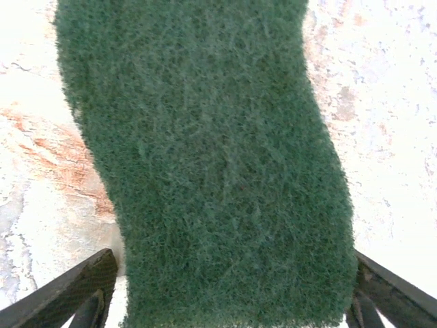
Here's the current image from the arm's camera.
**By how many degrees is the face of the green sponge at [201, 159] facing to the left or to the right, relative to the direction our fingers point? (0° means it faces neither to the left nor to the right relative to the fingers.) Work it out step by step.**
Normal (right, down, forward): [0.00, 0.09, -1.00]
Fingers: [0.02, -0.44, 0.90]
Result: 2 deg right

